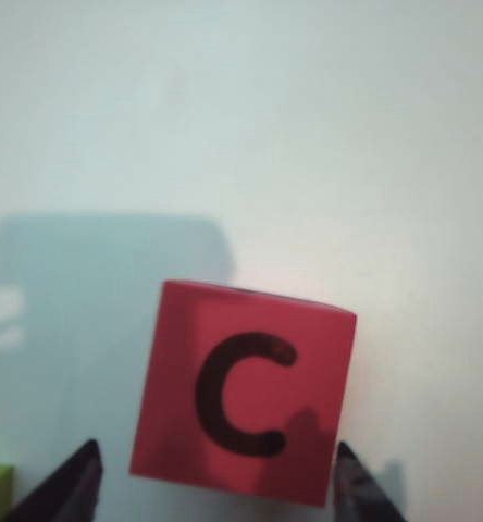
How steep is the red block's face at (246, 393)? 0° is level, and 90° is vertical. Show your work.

Normal (right, down, forward): x=-0.02, y=0.00, z=-1.00
Up: x=-0.04, y=-0.01, z=-1.00
Result: 1°

